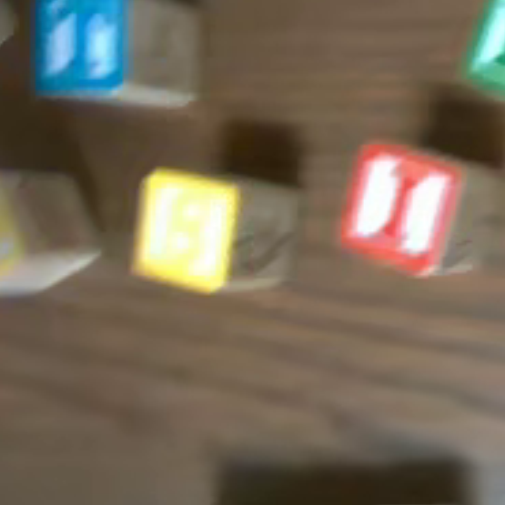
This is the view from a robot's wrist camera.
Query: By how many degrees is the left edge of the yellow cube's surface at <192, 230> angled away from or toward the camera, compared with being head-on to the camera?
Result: away by 40 deg
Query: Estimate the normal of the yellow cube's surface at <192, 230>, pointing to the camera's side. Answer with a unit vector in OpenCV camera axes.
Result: x=-0.61, y=0.04, z=-0.79
